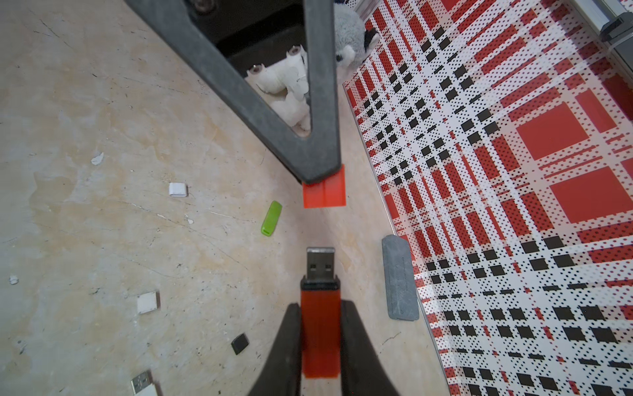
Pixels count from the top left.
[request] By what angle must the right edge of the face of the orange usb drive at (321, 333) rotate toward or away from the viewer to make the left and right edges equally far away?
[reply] 0 deg
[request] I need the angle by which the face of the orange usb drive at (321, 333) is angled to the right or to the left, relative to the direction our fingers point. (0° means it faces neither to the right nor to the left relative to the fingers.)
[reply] 0 deg
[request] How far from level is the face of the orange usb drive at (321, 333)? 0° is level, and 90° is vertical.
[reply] 46 deg
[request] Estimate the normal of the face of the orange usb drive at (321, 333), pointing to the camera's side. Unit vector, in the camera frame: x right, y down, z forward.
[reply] [-0.01, 0.00, -1.00]
